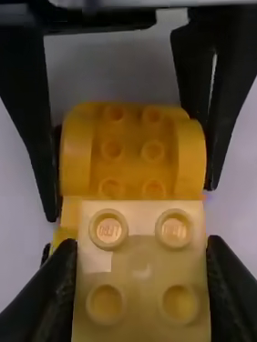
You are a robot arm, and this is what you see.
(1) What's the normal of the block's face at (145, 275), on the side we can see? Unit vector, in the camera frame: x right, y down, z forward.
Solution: [-0.01, -0.33, -0.94]
